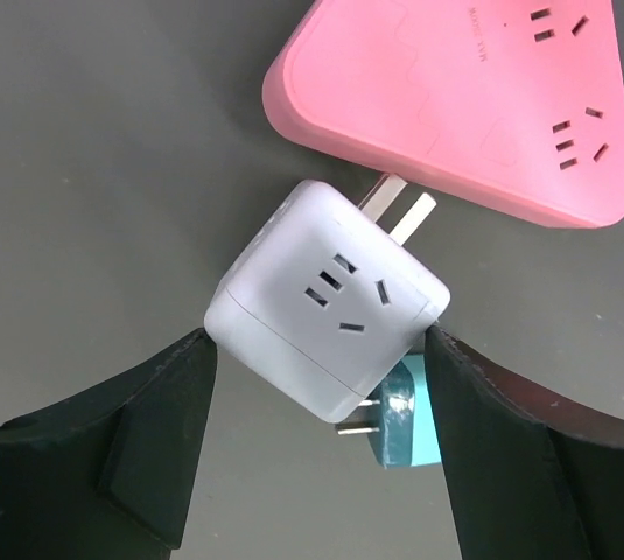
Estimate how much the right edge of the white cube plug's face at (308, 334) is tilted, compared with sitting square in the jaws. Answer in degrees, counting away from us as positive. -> 5
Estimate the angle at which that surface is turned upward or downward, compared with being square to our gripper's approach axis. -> 39 degrees upward
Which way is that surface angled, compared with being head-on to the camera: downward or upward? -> downward
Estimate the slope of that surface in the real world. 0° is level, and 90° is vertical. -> 3 degrees
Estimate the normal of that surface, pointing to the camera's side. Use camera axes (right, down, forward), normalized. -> [0.05, 0.19, -0.98]
